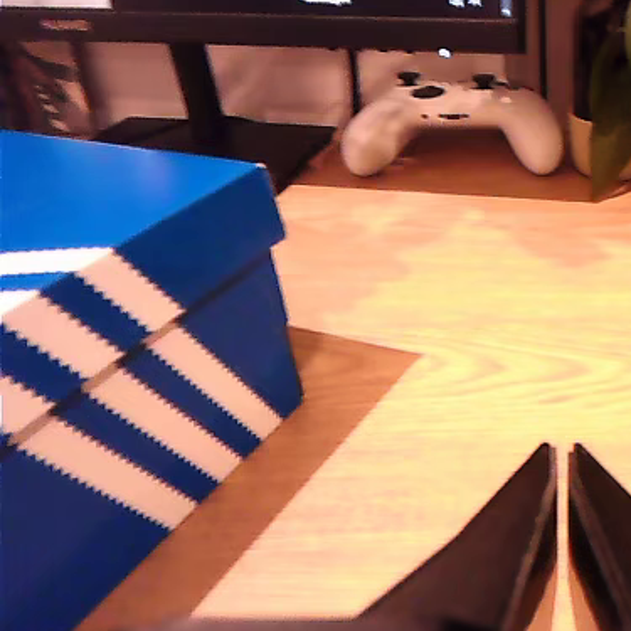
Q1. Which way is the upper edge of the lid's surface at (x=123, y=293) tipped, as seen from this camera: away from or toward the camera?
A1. Toward the camera.

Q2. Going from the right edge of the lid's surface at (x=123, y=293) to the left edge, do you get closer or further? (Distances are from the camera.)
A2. Closer.

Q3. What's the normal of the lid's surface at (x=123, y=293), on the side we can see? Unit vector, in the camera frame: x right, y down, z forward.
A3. x=0.80, y=0.17, z=-0.57

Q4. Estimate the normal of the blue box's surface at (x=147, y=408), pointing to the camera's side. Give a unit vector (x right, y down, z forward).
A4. x=0.82, y=0.22, z=-0.52

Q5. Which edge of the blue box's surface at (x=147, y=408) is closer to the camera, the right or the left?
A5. The left edge.

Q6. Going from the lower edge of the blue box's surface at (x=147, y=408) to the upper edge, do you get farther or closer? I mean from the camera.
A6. Closer.

